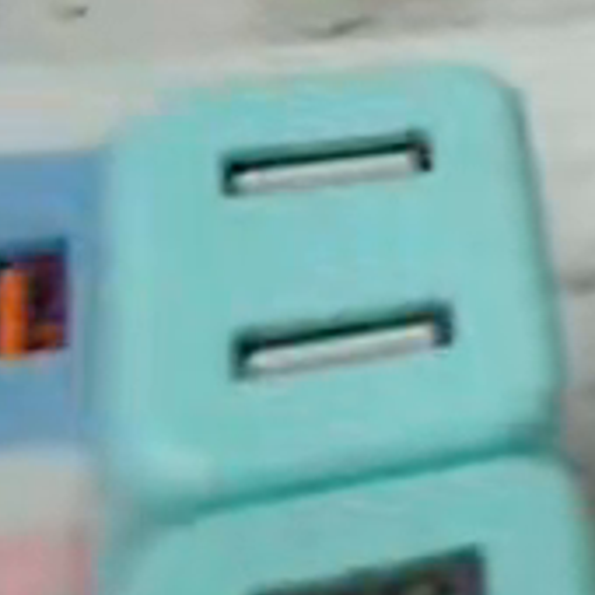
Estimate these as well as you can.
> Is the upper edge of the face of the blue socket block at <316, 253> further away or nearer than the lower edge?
Further away
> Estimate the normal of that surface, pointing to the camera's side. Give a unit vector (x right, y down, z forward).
(-0.01, -0.71, -0.71)
